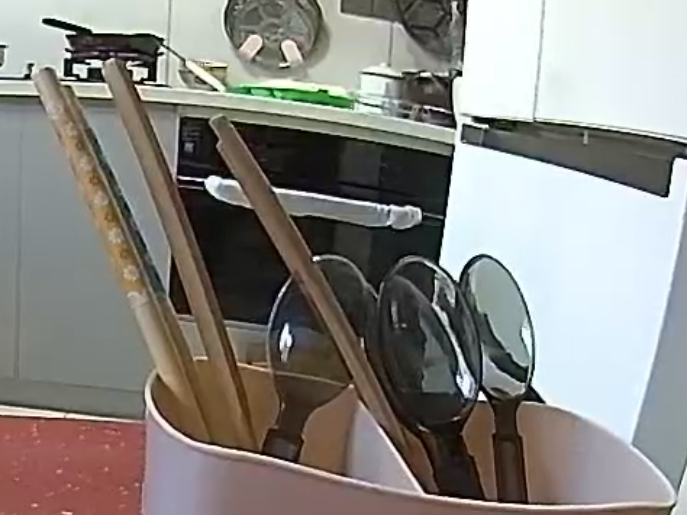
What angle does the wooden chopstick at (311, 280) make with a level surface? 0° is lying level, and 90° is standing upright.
50°
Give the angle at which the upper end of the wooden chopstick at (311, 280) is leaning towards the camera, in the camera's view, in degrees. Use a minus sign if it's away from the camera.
-6
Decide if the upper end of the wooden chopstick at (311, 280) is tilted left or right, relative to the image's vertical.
left
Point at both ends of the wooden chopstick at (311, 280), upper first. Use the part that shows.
(211, 118) and (400, 449)
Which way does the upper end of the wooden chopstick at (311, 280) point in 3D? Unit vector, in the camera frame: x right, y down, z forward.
(-0.48, -0.87, 0.11)
